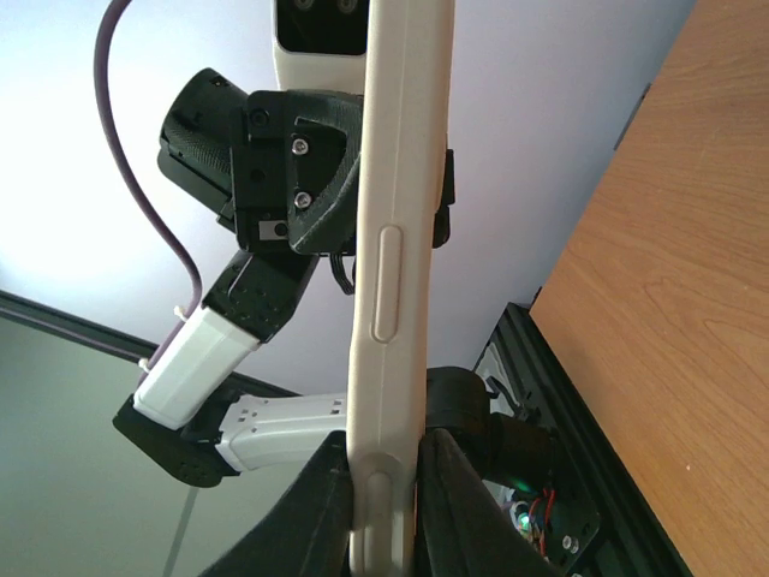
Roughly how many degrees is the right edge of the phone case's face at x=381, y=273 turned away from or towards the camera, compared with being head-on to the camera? Away by 1 degree.
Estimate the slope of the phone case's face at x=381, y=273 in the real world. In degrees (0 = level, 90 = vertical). 89 degrees.
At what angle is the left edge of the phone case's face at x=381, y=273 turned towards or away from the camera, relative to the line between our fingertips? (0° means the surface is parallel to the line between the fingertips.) Towards by 3 degrees.
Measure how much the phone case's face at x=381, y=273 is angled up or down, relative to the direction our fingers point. Up by 22 degrees.
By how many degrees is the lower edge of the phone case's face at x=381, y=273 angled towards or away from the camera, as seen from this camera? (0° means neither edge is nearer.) Away by 4 degrees.
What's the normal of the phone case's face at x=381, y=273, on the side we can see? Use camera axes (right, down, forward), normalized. [0.03, 0.10, -0.99]
